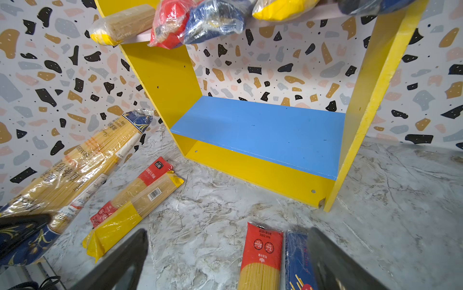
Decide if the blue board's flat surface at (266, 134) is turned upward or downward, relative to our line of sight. Upward
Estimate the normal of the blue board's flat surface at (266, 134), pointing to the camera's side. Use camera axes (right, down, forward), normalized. [-0.19, -0.68, -0.71]
